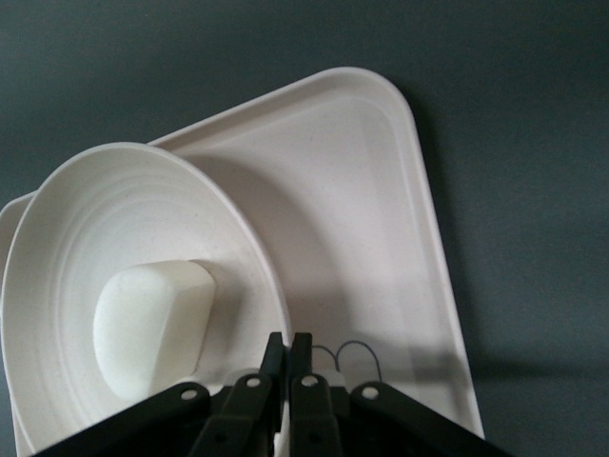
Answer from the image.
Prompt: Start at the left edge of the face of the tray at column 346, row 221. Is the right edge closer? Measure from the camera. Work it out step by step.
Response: Normal (right, down, forward): [-0.41, -0.01, -0.91]
Result: yep

